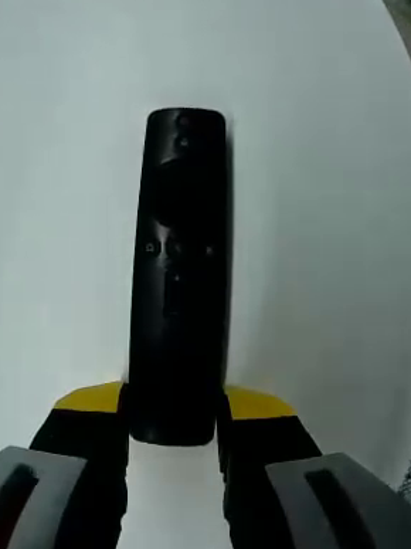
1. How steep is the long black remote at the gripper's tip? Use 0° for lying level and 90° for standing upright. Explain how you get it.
Ends: upper (185, 108); lower (172, 445)
Axis, lower to upper (right, down, forward): [0.03, -1.00, 0.05]
Up: [0.06, -0.05, -1.00]
Result: 0°.
